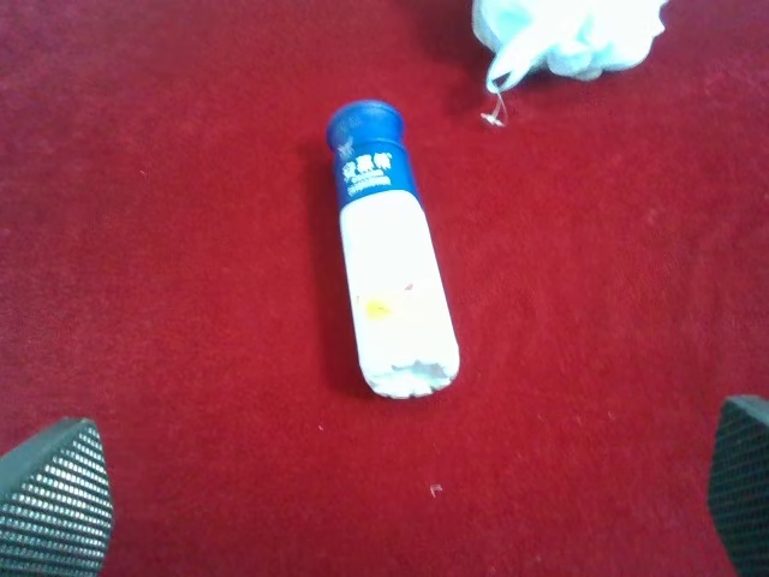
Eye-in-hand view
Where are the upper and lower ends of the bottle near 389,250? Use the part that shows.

365,100 and 412,397

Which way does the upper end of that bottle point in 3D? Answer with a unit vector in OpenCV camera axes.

(-0.13, -0.85, 0.51)

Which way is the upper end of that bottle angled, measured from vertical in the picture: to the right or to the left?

Left

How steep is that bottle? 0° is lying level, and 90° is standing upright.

1°

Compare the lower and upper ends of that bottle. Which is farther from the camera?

Upper

